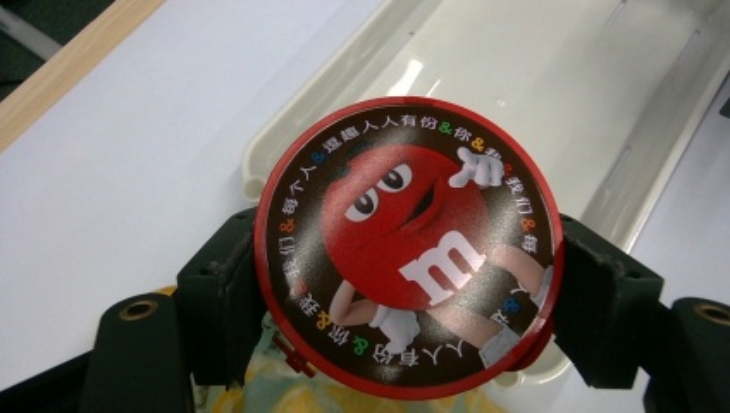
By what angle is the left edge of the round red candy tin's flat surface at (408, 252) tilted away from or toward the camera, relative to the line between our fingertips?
0 degrees
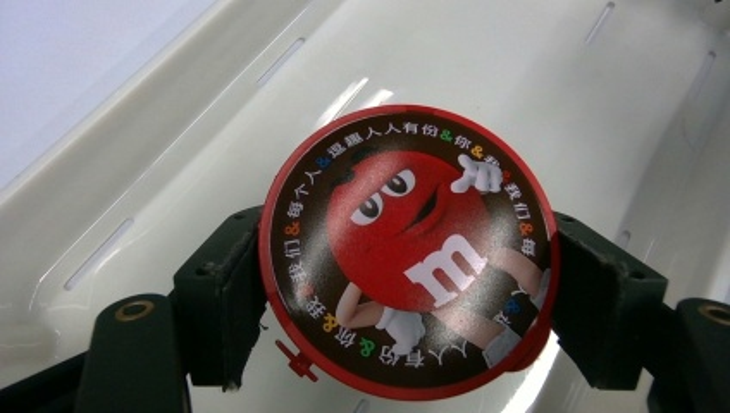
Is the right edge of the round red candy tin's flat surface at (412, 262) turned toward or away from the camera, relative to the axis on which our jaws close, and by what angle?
Away by 4 degrees
